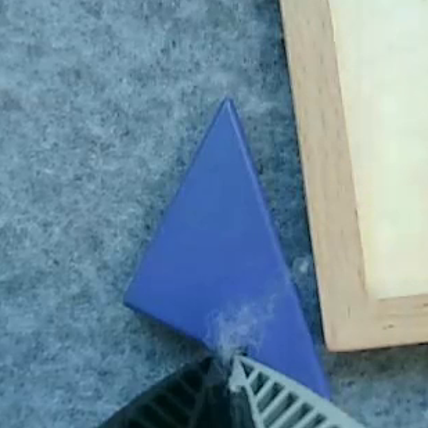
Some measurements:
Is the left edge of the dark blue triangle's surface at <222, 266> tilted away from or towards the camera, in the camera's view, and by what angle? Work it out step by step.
Normal (right, down, forward): (-0.13, -0.18, -0.98)
Result: 7° away.
